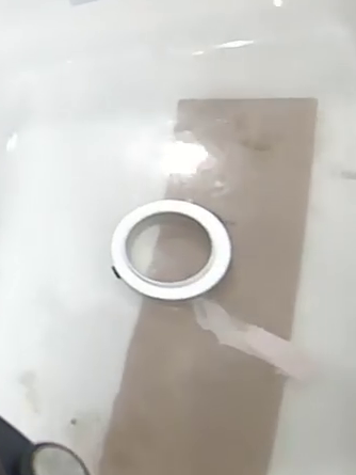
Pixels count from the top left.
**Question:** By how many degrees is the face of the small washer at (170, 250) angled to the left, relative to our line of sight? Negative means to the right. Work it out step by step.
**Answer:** Normal (right, down, forward): (-0.05, -0.29, -0.96)
Result: 3

